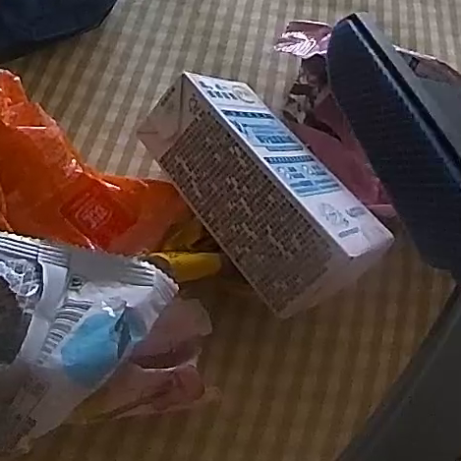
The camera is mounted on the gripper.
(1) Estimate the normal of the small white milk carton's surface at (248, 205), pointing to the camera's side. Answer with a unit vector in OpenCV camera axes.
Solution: [-0.54, 0.04, -0.84]
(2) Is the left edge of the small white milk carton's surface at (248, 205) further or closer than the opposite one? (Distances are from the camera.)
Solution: Further
